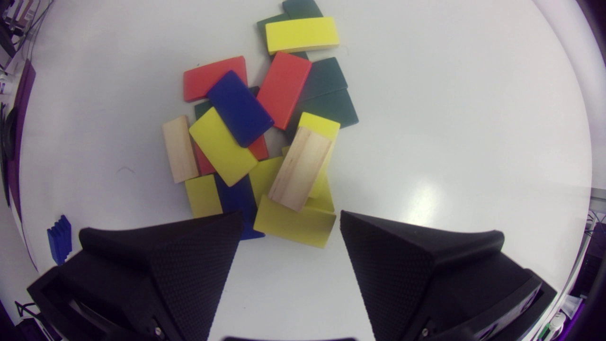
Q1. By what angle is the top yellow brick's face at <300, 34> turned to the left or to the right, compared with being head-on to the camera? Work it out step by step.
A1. Normal (right, down, forward): (0.00, 0.09, -1.00)
Result: Left by 1°

